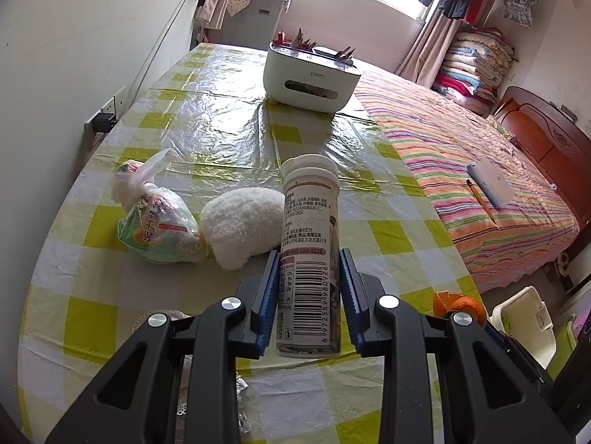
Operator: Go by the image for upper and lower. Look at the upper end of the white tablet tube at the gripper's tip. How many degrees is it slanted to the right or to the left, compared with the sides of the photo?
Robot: 1 deg to the right
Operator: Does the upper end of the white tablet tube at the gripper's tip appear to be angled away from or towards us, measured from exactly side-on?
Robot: away from us
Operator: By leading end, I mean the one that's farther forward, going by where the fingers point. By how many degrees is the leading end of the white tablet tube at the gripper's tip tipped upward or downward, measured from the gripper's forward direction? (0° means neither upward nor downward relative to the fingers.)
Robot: 40 deg upward
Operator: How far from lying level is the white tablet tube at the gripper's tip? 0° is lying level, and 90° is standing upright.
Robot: 13 deg
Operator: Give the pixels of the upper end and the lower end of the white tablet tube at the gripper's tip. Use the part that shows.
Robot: <311, 154> and <308, 358>
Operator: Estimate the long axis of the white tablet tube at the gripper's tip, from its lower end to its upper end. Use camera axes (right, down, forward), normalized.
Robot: x=0.05, y=-0.88, z=0.46
